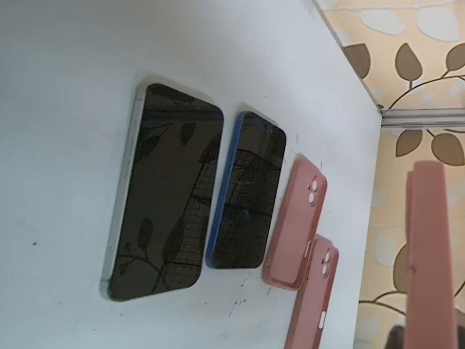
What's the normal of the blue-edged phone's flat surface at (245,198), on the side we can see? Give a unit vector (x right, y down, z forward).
[0.73, 0.04, -0.68]
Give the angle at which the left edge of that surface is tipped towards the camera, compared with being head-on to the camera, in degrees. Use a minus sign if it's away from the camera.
49
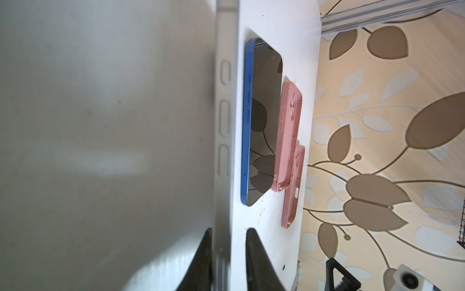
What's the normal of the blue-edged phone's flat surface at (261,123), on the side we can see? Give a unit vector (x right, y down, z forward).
[0.81, 0.13, -0.56]
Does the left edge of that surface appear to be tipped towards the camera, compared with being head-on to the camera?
yes
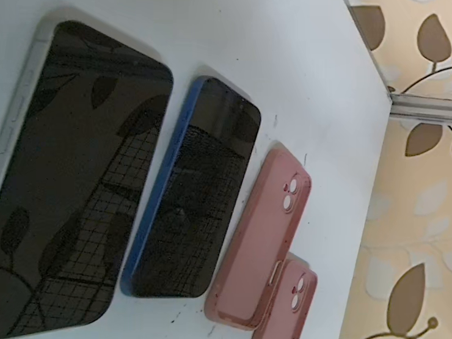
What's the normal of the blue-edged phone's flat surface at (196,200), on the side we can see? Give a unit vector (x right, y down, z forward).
[0.79, 0.12, -0.60]
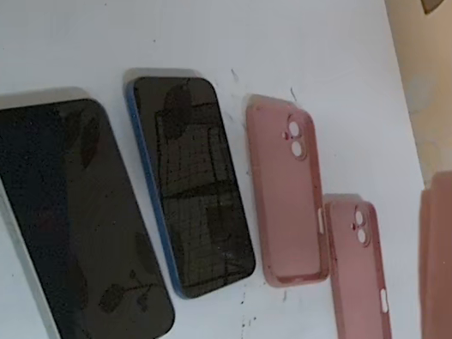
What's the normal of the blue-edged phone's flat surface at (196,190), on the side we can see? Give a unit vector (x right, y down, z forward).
[0.67, -0.22, -0.71]
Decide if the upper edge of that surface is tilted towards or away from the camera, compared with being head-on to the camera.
away
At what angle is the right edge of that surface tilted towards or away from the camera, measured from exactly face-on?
40 deg away
